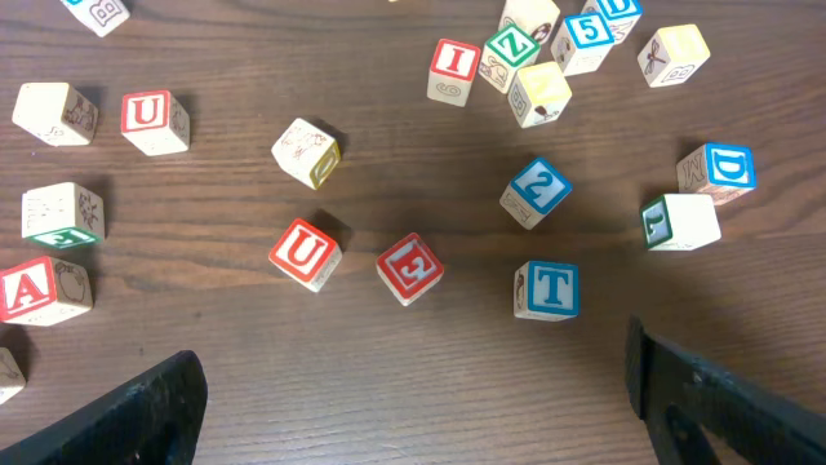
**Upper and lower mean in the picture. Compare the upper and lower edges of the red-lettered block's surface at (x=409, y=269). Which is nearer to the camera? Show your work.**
Normal (right, down, forward): x=0.03, y=-0.32, z=-0.95
Result: Lower

